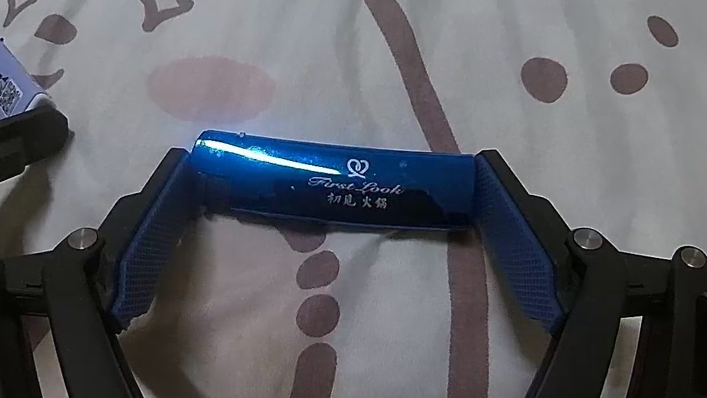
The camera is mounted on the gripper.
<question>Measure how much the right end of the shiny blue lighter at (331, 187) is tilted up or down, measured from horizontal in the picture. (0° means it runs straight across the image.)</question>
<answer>Down by 7°</answer>
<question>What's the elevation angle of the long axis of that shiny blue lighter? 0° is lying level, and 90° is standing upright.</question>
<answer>1°</answer>
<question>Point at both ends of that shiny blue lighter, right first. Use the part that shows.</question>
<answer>(478, 198) and (186, 164)</answer>
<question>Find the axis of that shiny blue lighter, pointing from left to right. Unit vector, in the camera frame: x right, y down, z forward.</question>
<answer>[0.99, 0.11, 0.01]</answer>
